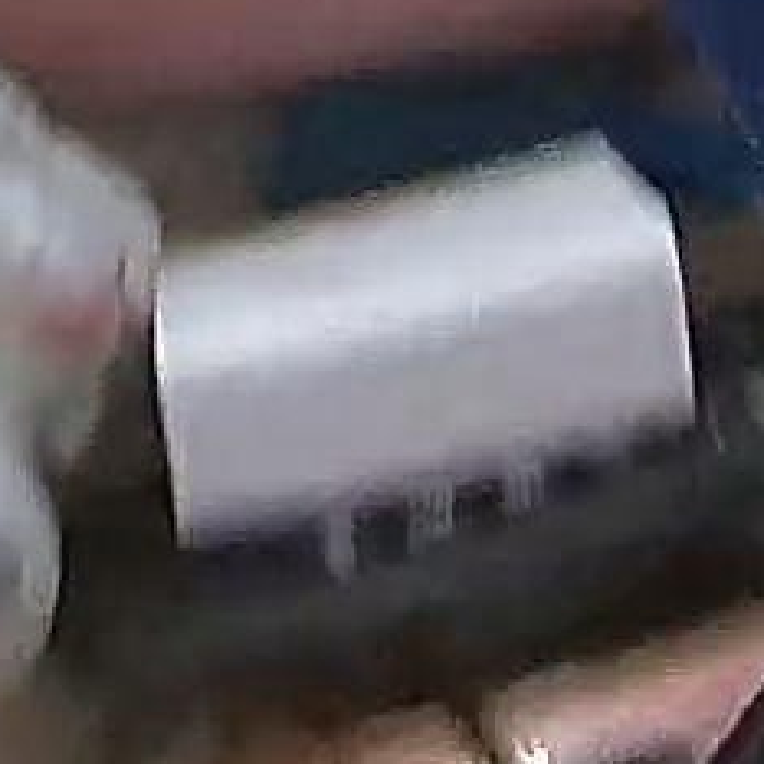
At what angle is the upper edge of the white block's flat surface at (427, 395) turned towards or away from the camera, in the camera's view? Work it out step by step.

Normal (right, down, forward): x=0.11, y=0.35, z=-0.93
Result: 21 degrees towards the camera

